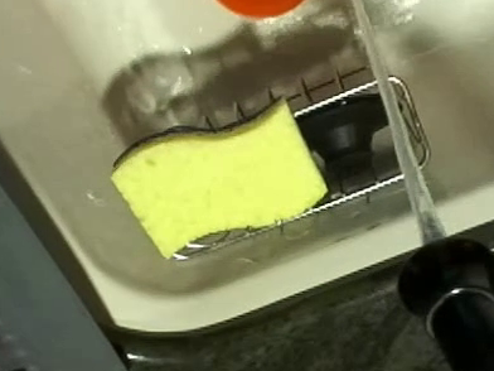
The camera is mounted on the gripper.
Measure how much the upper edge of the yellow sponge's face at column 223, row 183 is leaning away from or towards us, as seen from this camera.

30° towards

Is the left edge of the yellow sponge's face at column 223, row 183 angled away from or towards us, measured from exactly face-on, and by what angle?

2° towards

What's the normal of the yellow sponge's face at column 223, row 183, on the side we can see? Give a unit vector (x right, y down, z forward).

(0.05, 0.50, -0.86)

